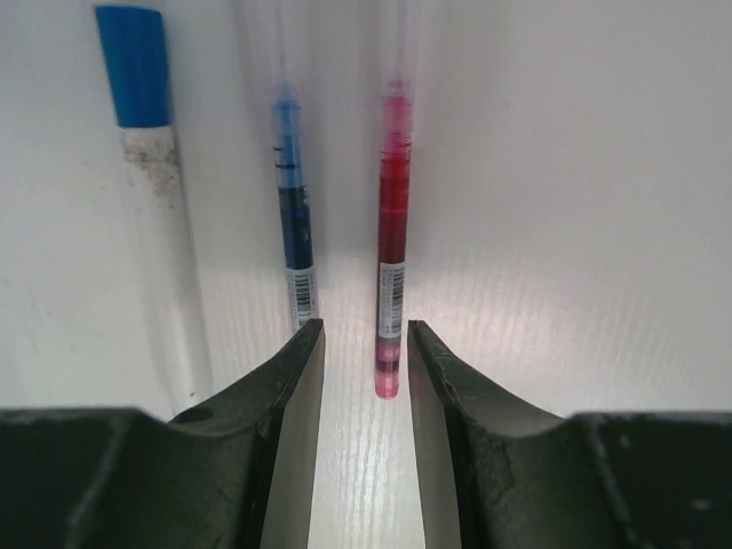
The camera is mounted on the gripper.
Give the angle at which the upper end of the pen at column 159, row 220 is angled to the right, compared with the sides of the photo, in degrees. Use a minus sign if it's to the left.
-9
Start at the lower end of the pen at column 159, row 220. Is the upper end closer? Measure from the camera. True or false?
true
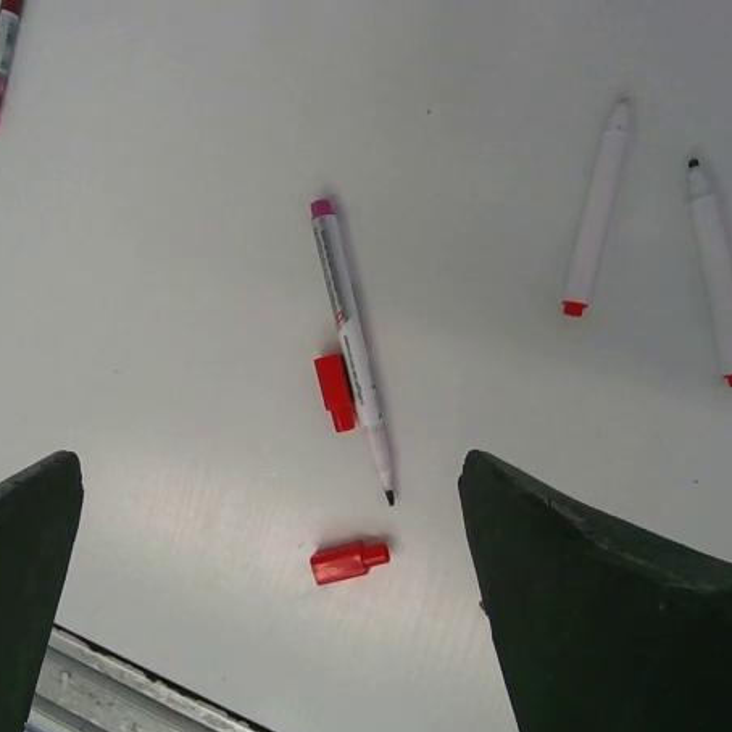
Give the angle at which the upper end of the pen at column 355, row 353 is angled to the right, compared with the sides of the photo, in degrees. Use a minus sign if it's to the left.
-14
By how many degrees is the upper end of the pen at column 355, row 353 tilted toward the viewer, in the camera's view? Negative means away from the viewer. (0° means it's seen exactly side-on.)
-2
